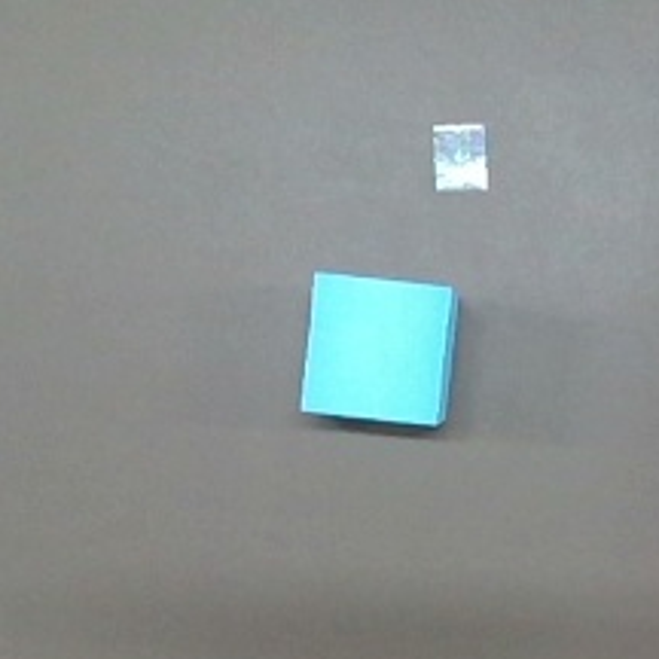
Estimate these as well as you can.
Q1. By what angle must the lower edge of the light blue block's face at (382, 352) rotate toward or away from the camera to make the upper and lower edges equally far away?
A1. Turn it 2° toward the camera

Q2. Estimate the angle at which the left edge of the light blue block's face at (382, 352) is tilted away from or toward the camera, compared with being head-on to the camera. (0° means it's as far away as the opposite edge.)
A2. 2° away from the camera

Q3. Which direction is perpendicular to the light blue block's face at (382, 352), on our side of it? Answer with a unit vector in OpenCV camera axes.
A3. x=-0.08, y=0.02, z=-1.00

